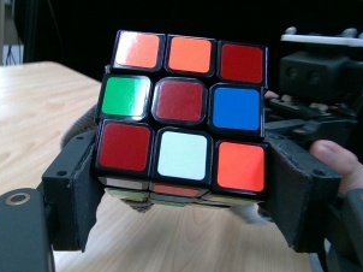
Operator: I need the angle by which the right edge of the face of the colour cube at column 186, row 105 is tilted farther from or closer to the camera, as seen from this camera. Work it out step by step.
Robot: Normal (right, down, forward): x=0.06, y=-0.30, z=-0.95
Result: farther by 5°
